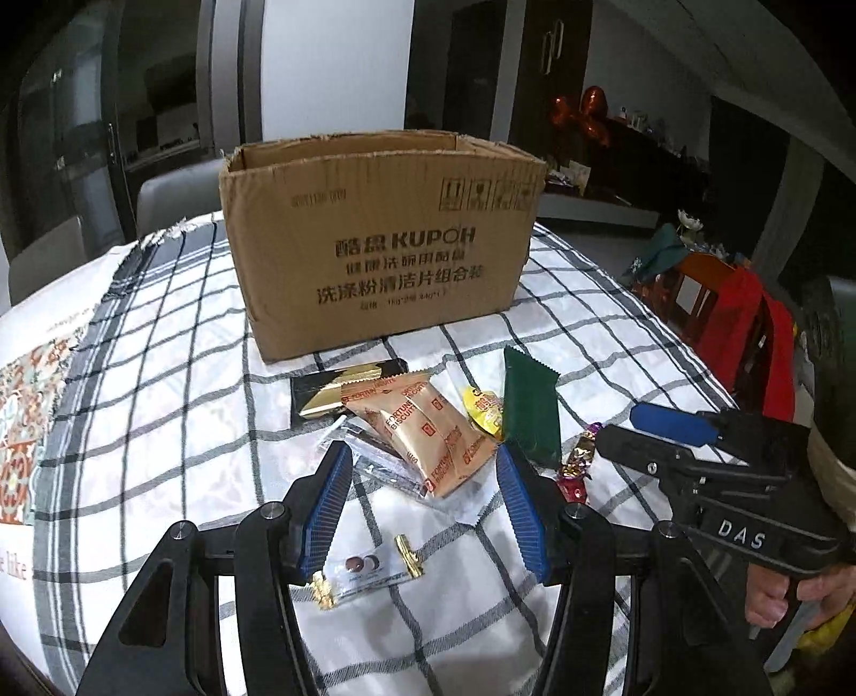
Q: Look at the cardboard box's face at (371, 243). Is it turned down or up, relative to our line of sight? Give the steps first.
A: Normal (right, down, forward): x=0.40, y=0.66, z=-0.63
Result: Down.
